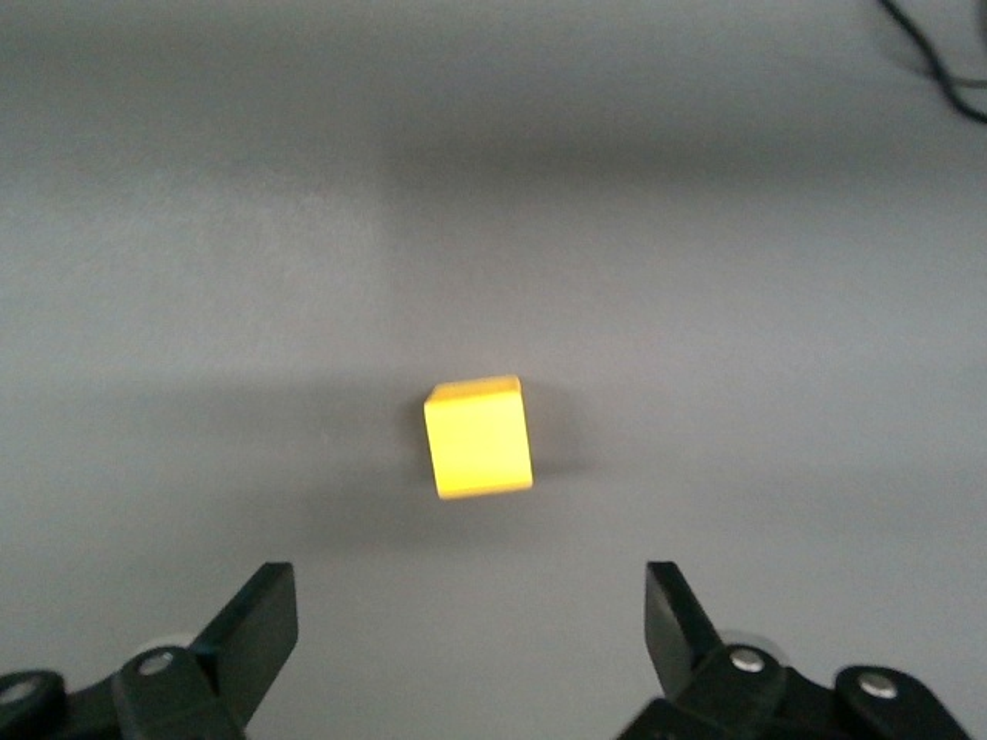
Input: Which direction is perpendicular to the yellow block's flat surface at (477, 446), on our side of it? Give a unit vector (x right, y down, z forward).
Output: [0.09, 0.14, -0.99]
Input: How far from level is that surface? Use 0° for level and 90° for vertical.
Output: 5°.
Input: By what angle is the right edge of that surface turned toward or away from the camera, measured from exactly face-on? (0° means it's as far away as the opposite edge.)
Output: 4° away.
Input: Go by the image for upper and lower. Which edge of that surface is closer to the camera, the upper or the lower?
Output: Upper.
